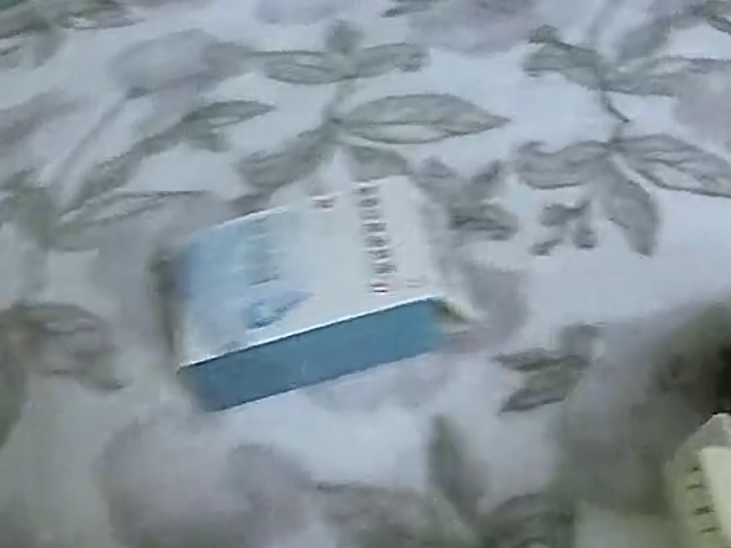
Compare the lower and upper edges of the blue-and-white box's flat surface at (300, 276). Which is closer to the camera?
lower
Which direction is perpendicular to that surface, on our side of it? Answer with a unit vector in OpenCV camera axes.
[-0.15, -0.58, -0.80]
